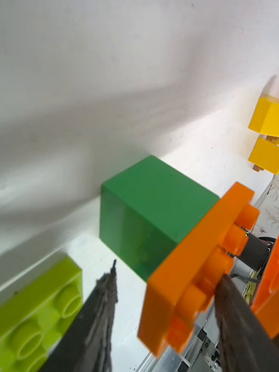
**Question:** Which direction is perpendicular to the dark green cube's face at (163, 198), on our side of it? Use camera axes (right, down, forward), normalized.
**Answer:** (0.16, -0.69, -0.70)

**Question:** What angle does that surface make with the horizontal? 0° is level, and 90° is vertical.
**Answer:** 84 degrees.

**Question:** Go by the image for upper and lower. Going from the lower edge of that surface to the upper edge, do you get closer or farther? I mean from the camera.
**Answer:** Farther.

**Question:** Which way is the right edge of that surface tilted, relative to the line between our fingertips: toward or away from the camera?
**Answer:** Away from the camera.

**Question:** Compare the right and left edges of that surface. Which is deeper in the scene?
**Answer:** The right edge.

